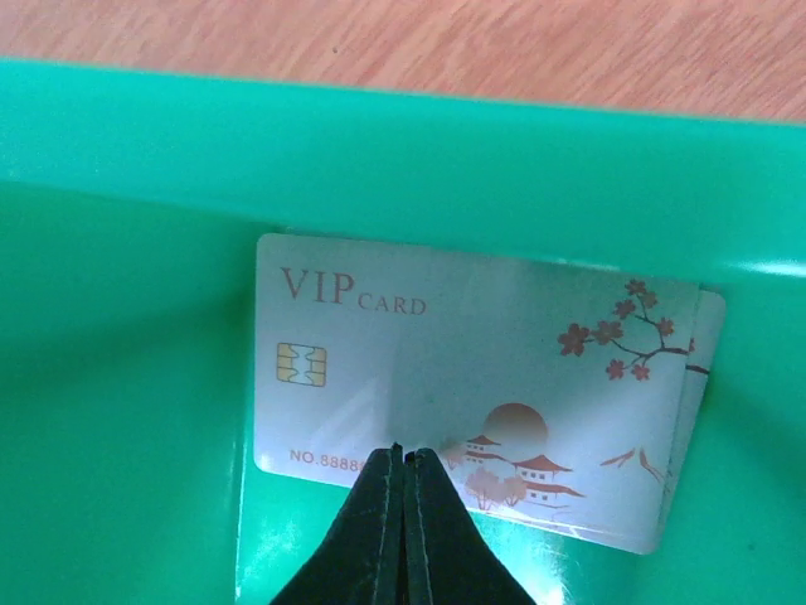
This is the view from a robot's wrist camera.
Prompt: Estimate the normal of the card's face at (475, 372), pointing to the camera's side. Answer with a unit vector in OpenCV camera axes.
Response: x=-0.16, y=0.18, z=-0.97

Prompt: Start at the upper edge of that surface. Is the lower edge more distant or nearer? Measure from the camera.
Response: more distant

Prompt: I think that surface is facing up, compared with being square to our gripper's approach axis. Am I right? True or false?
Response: true

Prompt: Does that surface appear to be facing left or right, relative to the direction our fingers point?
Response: left

